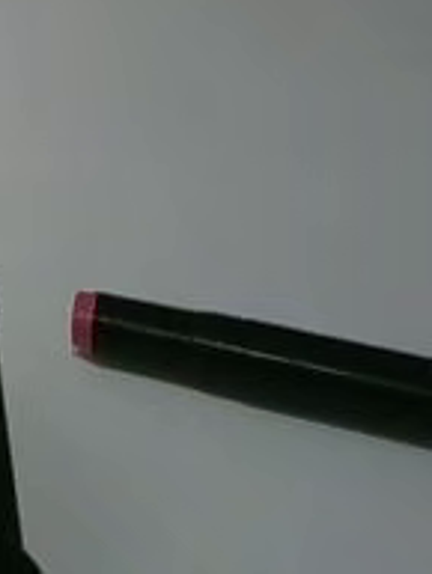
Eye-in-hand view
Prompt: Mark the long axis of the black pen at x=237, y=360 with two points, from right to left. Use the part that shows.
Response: x=431, y=408 and x=73, y=321

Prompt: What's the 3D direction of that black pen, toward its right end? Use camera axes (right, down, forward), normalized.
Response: (0.99, 0.14, 0.02)

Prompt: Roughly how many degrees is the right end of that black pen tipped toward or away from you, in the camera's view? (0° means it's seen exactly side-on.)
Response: 2 degrees away

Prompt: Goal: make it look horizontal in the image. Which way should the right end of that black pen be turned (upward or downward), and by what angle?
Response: turn it 14 degrees up

